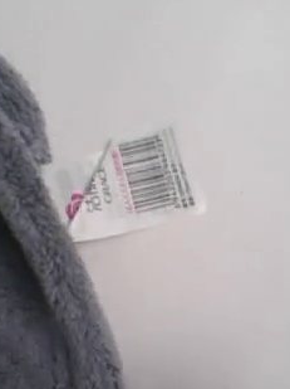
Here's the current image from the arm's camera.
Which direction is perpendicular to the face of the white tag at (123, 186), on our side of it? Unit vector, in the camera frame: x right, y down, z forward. (-0.16, -0.24, -0.96)
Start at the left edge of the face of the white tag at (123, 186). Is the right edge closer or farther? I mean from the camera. Closer.
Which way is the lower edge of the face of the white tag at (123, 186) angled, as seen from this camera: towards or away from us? Towards us.
